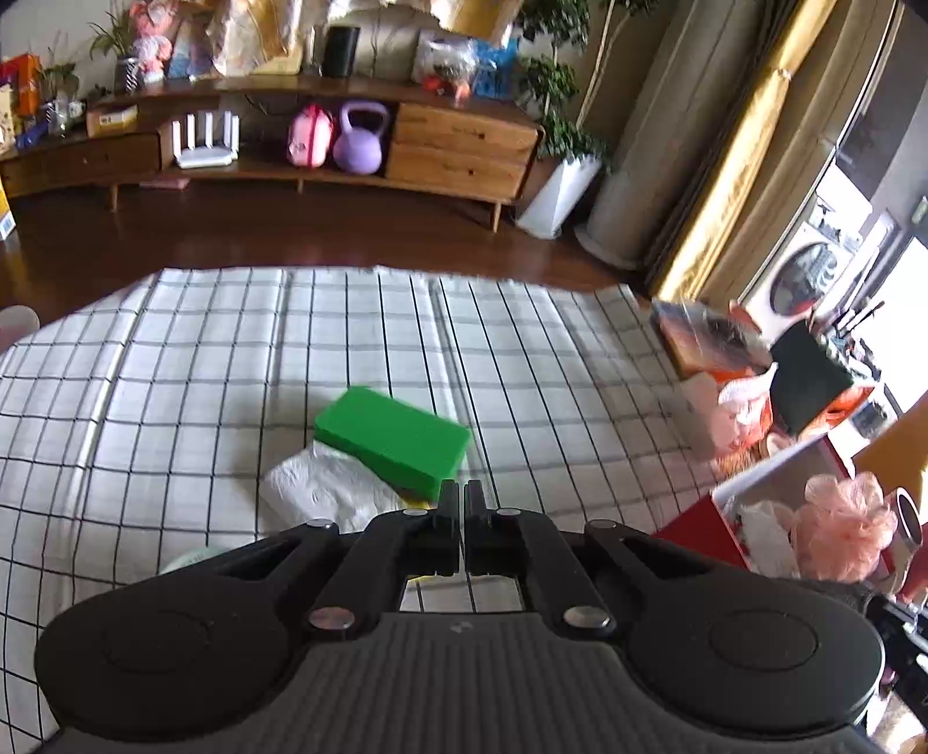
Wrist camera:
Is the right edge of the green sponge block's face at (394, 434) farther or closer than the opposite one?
farther
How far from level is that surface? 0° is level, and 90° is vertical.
12 degrees
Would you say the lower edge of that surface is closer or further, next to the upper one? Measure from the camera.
closer
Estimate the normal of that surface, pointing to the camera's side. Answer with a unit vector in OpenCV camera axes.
x=0.22, y=-0.78, z=-0.58
